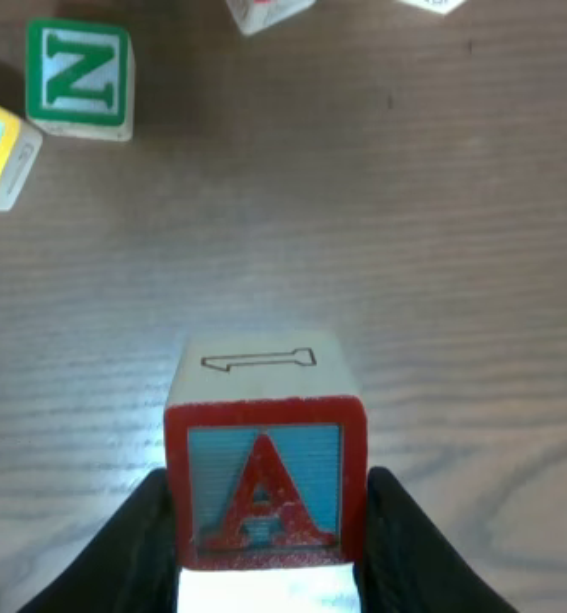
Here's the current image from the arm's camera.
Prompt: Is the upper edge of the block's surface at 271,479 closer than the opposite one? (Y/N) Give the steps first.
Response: Normal (right, down, forward): [0.07, 0.21, -0.97]
Result: Y

